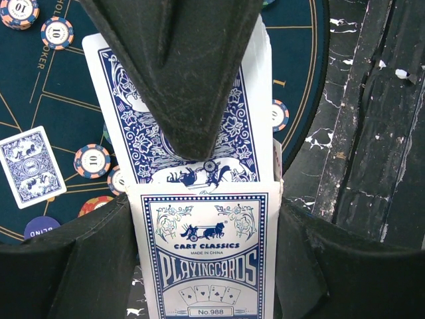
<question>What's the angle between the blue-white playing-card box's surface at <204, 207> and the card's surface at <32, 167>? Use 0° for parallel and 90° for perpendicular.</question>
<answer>13°</answer>
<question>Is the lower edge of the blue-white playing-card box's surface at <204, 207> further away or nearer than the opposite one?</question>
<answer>further away</answer>
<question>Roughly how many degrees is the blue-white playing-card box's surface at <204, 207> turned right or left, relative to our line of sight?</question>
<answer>left by 3°</answer>
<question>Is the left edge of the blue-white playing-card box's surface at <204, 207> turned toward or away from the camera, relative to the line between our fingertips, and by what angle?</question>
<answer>away from the camera by 2°</answer>
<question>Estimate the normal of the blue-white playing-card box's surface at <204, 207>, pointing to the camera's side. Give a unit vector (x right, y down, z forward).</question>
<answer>[-0.02, 0.20, -0.98]</answer>
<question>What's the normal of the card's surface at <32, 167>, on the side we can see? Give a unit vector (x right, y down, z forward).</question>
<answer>[0.05, -0.02, -1.00]</answer>
